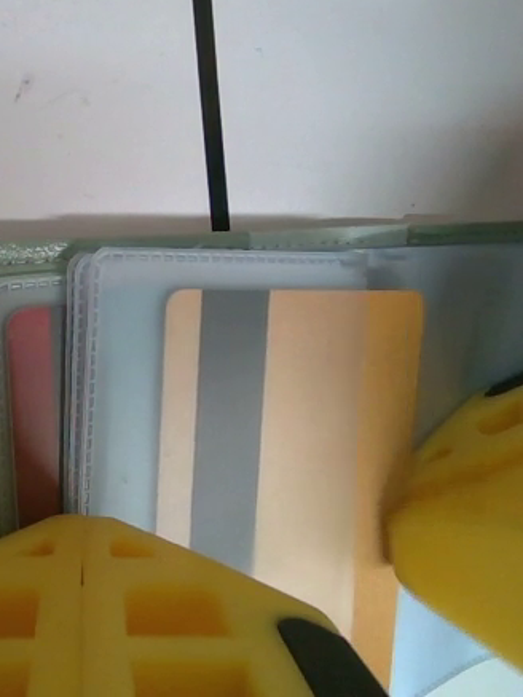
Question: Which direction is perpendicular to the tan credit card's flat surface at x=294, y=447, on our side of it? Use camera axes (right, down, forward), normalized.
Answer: (0.66, 0.14, -0.74)

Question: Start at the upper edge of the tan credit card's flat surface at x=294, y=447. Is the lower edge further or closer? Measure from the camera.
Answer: further

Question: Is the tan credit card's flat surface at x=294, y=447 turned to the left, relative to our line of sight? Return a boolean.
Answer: false

